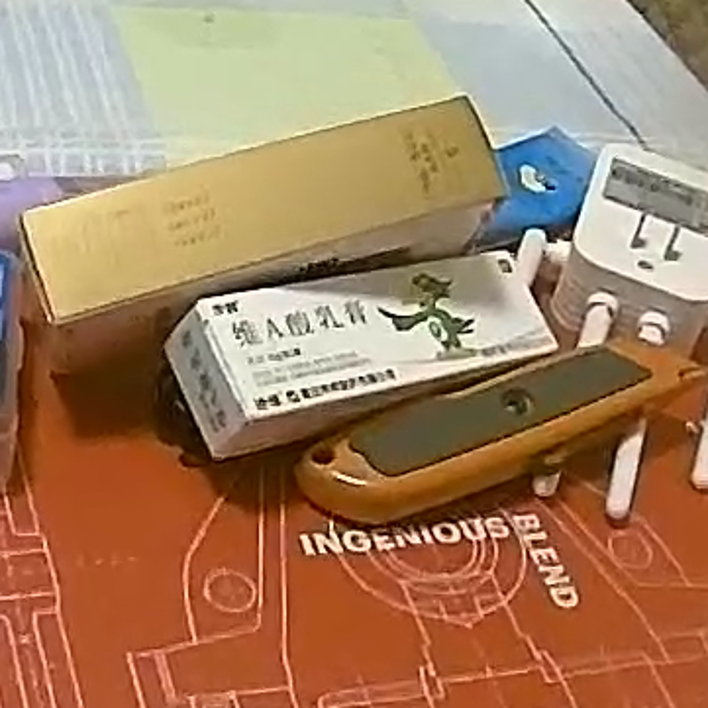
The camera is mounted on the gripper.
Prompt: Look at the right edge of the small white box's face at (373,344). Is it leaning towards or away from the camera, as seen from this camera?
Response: Away from the camera

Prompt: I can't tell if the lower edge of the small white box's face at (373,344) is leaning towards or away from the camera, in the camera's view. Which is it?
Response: Towards the camera

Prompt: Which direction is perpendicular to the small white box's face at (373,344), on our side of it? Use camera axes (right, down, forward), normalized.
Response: (0.49, -0.46, -0.74)

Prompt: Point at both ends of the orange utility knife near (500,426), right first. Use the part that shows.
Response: (695,353) and (304,500)

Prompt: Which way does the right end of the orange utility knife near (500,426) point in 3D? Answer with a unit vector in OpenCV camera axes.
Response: (0.85, -0.29, 0.45)

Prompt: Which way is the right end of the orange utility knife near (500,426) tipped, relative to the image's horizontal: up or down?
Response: Up

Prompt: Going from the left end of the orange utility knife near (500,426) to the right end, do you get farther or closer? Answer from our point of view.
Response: Farther

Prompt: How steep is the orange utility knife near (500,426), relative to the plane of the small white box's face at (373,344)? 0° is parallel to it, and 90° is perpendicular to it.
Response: 13 degrees

